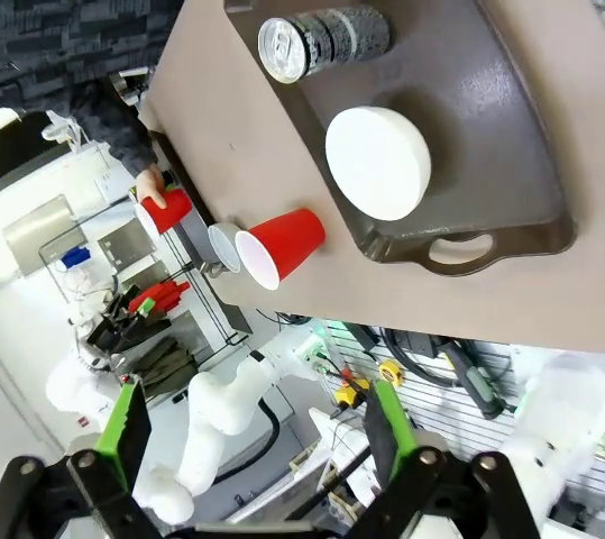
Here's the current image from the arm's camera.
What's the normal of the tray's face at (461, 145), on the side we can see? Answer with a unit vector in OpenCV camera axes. x=-0.72, y=0.53, z=-0.44
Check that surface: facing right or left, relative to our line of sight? Left.
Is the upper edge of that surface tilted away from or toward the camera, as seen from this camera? Toward.
